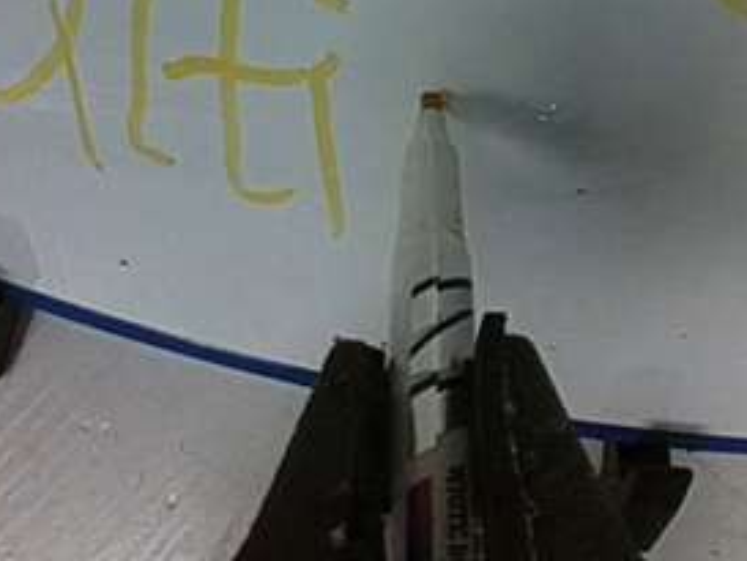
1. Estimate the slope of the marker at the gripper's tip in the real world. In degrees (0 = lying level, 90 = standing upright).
42°
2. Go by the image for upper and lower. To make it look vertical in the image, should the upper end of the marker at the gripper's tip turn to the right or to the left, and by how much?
0°
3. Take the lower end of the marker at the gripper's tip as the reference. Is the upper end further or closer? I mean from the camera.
Further
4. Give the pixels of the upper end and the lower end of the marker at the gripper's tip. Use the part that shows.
<433, 94> and <429, 560>
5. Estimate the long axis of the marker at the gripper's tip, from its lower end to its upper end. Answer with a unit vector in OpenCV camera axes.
[0.06, -0.63, 0.77]
